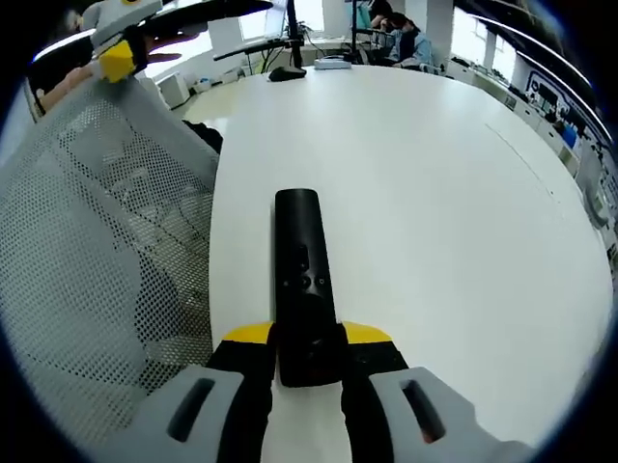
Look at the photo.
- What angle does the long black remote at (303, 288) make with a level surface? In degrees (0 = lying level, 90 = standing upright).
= 2°.
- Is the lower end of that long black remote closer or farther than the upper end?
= Closer.
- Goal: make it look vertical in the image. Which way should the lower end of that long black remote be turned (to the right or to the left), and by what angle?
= Turn it left by 5°.
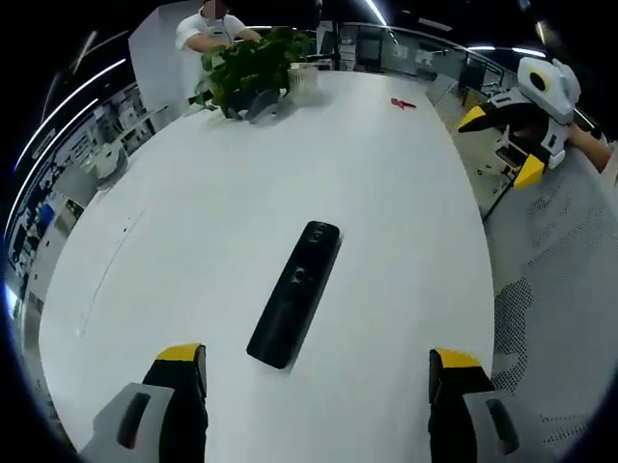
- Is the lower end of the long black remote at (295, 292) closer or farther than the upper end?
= Closer.
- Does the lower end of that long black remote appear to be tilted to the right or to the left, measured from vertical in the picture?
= Left.
